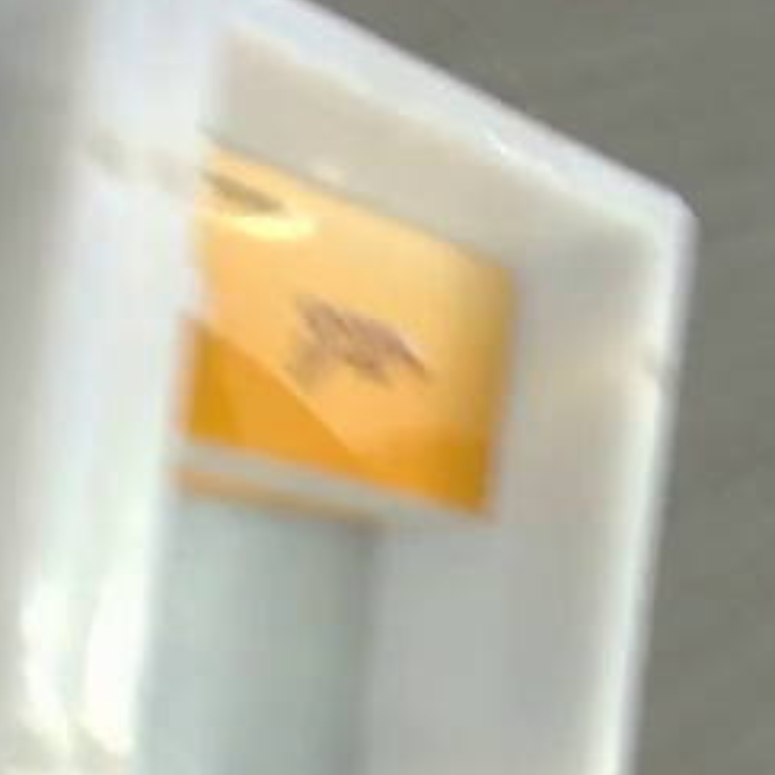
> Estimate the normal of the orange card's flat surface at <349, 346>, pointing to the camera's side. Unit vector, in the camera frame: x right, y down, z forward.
[0.63, -0.08, -0.77]
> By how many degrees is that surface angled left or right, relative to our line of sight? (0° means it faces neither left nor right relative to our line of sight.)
38° right.
